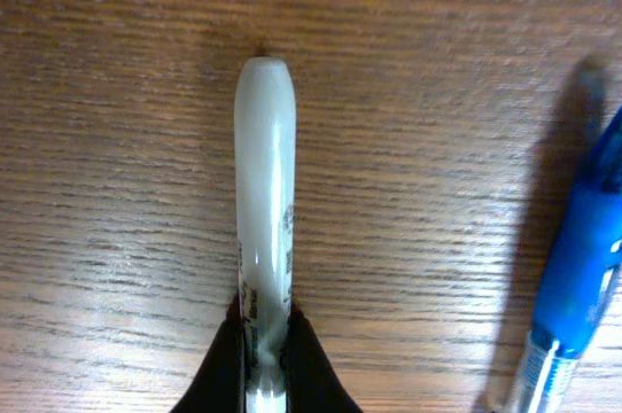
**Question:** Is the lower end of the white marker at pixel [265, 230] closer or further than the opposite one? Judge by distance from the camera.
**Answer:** Further

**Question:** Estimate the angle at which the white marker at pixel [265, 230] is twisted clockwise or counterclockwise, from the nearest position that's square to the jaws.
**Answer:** 0 degrees

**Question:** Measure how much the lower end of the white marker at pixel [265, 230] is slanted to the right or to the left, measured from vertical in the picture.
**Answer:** 0 degrees

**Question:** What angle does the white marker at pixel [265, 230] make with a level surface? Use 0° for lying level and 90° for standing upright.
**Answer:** 6 degrees

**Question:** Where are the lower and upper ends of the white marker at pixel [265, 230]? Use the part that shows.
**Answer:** [265, 412] and [265, 57]

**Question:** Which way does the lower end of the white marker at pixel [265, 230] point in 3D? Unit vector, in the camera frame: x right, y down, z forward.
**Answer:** x=-0.05, y=0.93, z=0.37

